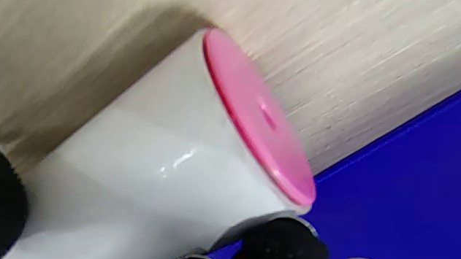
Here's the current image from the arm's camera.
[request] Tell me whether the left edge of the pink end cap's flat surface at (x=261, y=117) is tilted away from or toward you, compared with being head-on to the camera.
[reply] Toward me.
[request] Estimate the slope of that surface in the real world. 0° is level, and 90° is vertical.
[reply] 87°.
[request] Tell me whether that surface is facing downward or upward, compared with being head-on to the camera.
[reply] Upward.
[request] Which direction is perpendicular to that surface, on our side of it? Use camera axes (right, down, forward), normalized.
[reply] (0.84, -0.45, -0.31)
